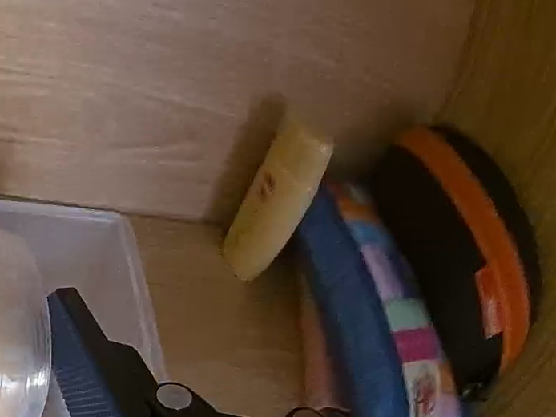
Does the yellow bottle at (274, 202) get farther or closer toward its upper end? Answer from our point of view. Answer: closer
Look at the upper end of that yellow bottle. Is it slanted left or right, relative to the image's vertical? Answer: right
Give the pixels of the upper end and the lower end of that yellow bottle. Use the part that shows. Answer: (311, 127) and (233, 274)
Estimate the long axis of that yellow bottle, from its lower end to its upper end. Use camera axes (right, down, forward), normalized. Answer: (0.45, -0.75, -0.49)
